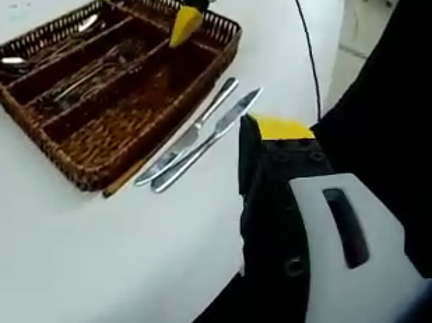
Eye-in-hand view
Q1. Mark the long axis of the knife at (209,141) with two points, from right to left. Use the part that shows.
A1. (259,87) and (153,189)

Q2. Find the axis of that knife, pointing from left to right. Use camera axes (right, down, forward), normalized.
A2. (0.58, -0.60, 0.56)

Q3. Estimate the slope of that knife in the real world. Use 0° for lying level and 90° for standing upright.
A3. 0°

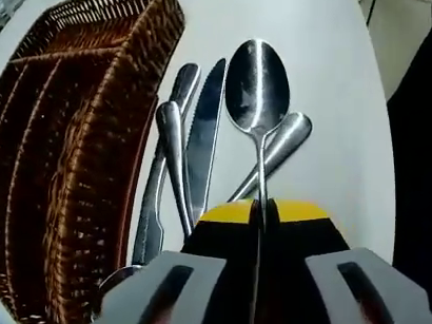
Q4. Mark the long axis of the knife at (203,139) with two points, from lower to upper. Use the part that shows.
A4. (194,222) and (217,57)

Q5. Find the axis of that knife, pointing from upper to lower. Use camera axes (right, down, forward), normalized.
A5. (-0.11, 0.97, -0.24)

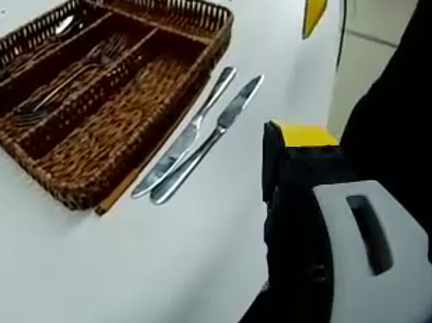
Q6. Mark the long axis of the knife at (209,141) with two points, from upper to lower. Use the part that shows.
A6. (259,74) and (153,202)

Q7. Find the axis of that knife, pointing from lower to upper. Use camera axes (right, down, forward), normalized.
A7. (0.51, -0.68, 0.53)

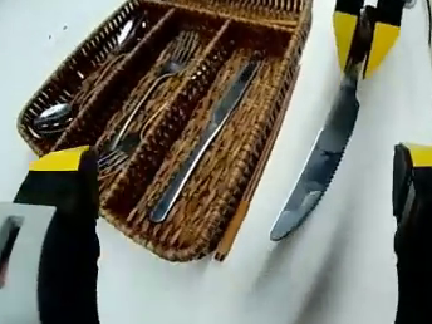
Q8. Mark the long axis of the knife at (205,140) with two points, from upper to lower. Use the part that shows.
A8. (257,57) and (152,220)

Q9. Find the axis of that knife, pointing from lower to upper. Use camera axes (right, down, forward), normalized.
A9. (0.49, -0.84, 0.23)

